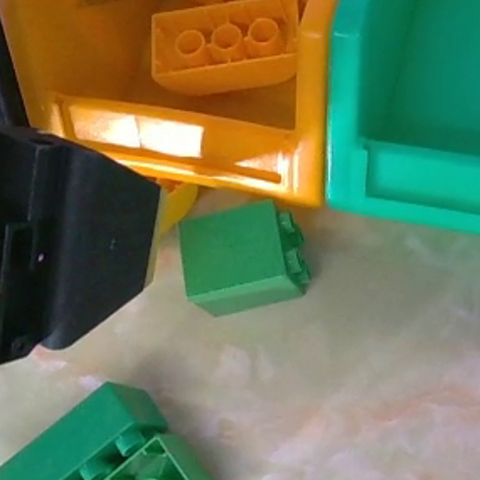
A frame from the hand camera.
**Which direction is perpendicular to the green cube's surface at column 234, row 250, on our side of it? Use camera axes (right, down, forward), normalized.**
(-0.31, -0.32, -0.90)

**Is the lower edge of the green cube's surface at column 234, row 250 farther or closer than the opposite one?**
Closer.

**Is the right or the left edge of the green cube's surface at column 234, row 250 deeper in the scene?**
Left.

